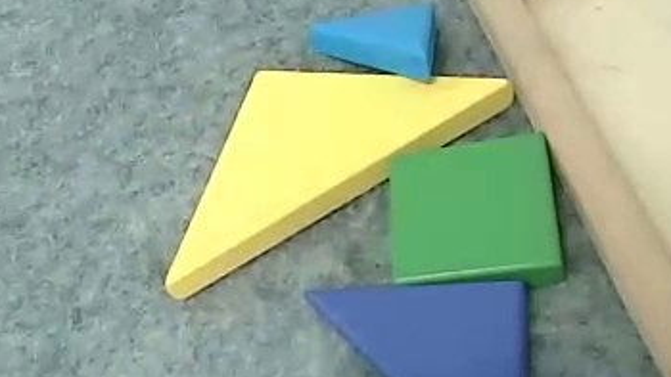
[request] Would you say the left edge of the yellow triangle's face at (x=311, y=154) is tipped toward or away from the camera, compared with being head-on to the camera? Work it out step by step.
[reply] Normal (right, down, forward): (-0.25, -0.59, -0.77)
Result: Away.
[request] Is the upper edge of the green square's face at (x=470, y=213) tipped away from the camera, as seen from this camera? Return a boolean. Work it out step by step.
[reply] Normal (right, down, forward): (-0.26, -0.57, -0.78)
Result: True
